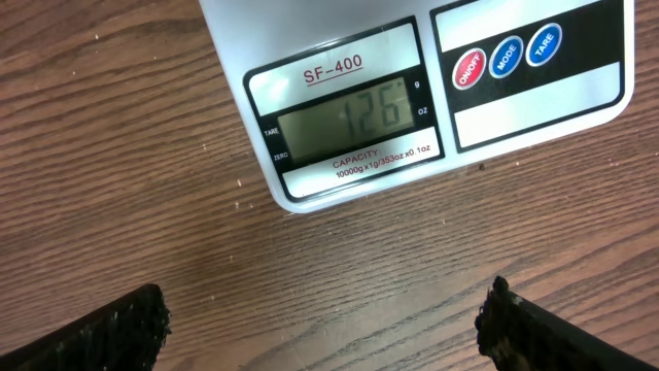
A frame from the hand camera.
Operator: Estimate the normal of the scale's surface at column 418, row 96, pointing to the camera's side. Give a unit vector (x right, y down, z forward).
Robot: (0.02, 0.32, -0.95)
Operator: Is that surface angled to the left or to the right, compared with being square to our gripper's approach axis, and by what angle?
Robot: 1° to the right
